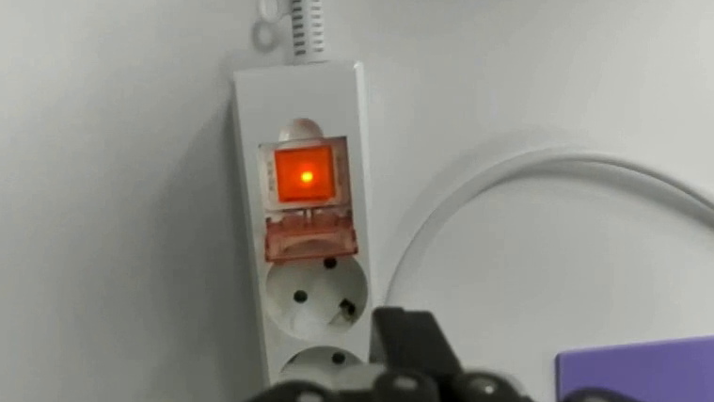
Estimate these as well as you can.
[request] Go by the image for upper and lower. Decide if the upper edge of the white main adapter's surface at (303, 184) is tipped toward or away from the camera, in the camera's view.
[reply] toward
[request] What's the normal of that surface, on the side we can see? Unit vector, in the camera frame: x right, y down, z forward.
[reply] x=0.01, y=0.18, z=-0.98
